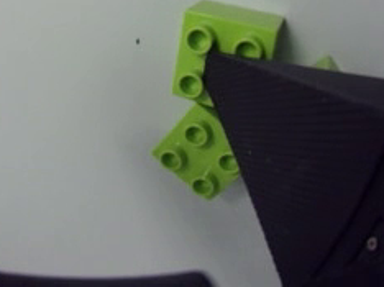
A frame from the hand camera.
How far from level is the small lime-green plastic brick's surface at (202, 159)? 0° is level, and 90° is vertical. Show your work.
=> Normal (right, down, forward): [-0.36, 0.46, -0.81]
Up: [-0.36, 0.49, -0.80]
Result: 2 deg
